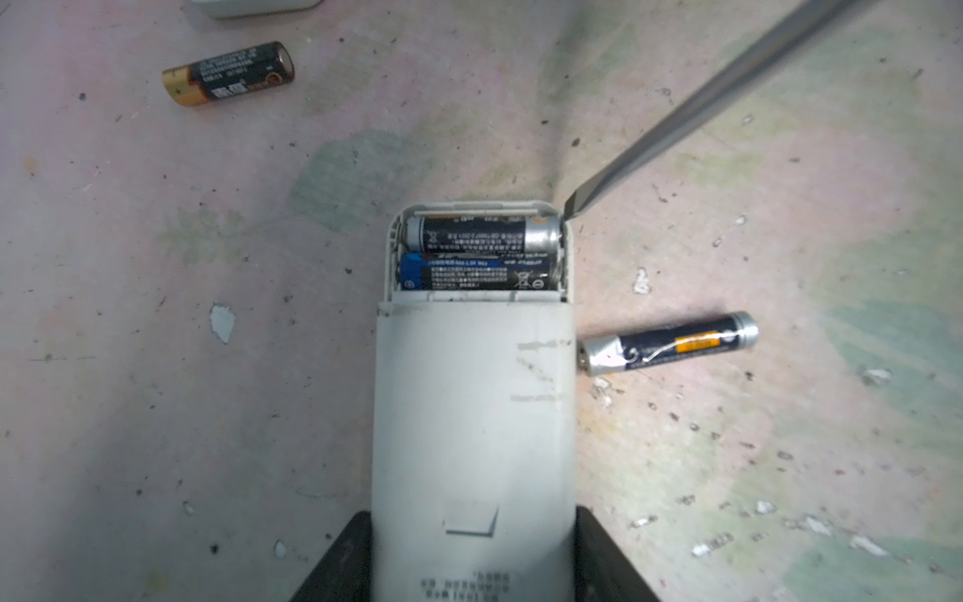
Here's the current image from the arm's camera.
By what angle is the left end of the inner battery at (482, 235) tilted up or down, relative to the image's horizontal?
0°
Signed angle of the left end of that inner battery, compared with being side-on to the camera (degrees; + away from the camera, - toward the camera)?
2
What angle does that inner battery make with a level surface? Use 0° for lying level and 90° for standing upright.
5°
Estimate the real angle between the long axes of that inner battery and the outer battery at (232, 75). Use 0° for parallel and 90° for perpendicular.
10°
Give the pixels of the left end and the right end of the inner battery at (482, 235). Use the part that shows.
(404, 235) and (560, 236)
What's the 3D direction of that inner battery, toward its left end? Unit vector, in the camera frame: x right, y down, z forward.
[-1.00, -0.02, 0.03]
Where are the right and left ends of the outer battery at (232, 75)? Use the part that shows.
(290, 58) and (168, 92)
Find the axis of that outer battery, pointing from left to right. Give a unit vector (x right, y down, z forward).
[0.99, -0.15, -0.07]
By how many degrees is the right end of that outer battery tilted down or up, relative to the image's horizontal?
up by 15°
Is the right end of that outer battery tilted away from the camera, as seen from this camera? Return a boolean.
false
